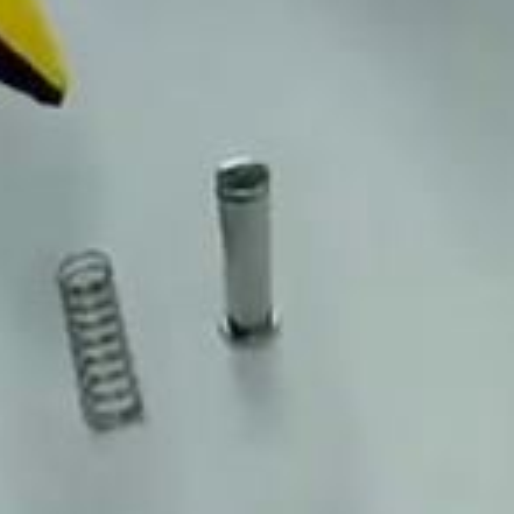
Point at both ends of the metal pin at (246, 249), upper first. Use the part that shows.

(242, 158) and (250, 341)

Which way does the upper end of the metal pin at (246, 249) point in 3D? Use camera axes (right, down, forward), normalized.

x=-0.02, y=-0.63, z=-0.77

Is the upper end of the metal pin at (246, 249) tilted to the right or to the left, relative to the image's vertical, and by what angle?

left by 2°

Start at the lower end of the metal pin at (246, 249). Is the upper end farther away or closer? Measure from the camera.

closer

